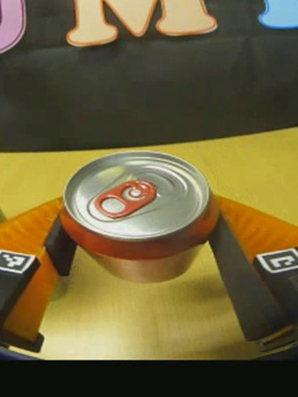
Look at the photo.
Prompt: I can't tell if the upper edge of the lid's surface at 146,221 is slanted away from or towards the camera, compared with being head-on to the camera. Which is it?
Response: Away

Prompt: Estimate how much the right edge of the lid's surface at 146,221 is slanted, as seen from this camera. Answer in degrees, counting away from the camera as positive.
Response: -3

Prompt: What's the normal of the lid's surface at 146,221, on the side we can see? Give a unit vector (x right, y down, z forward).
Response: (-0.04, -0.53, -0.85)

